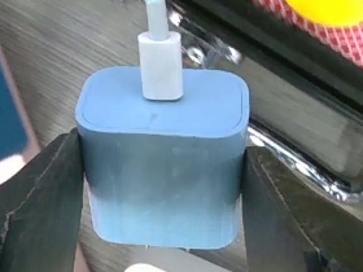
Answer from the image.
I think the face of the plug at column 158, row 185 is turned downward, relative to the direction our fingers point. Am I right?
No
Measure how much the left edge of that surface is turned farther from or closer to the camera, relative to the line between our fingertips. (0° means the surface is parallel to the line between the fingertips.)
Farther by 6 degrees
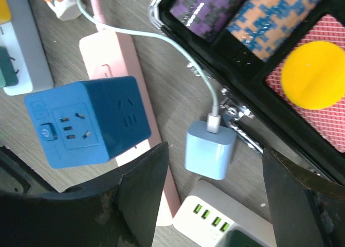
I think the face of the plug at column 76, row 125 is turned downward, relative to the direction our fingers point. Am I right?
No
